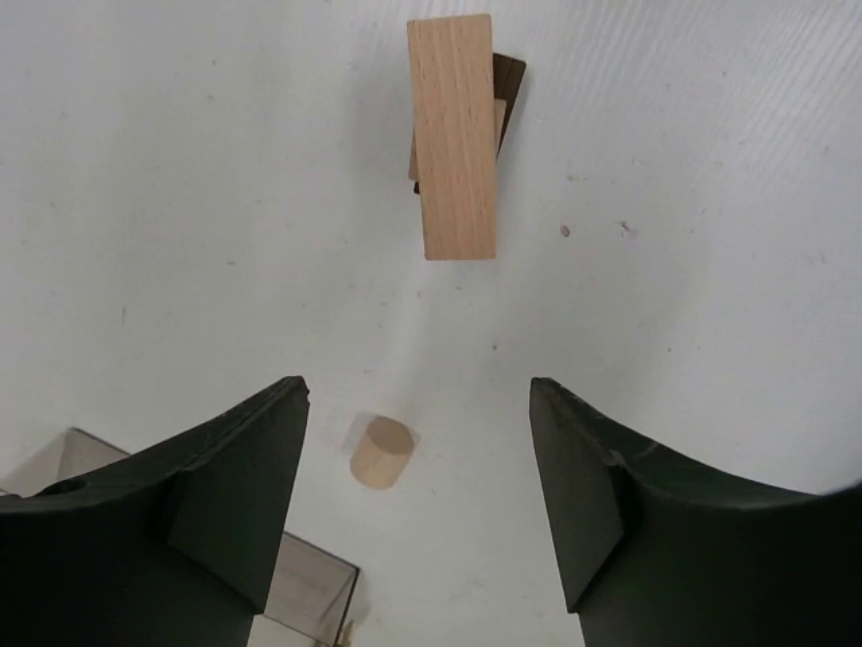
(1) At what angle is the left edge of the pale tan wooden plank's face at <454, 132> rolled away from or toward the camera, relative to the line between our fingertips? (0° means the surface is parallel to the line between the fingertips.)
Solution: Away by 9 degrees
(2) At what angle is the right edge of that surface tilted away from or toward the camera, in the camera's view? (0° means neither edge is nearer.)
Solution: Toward by 7 degrees
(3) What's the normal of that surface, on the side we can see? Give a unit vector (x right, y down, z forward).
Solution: [-0.16, 0.43, -0.89]
